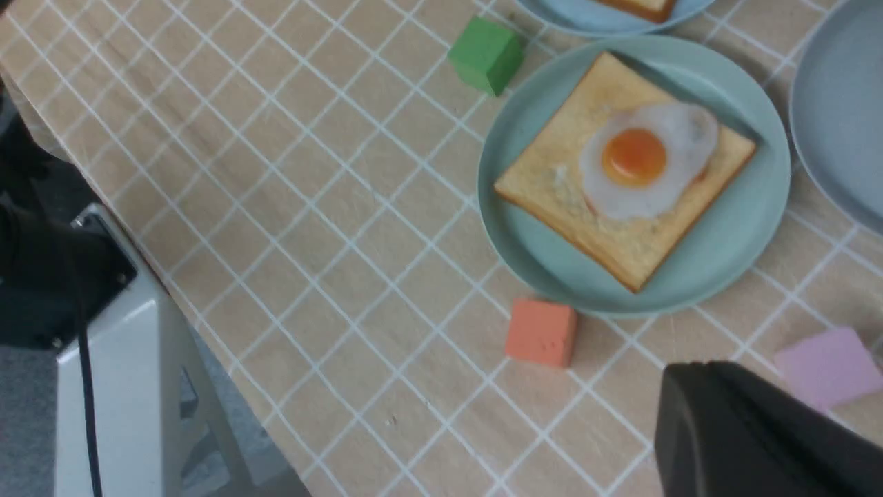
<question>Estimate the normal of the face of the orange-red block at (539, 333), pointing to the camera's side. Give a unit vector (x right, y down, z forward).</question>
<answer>x=-0.32, y=-0.22, z=-0.92</answer>
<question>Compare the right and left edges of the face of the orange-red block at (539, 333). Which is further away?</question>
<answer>Left</answer>
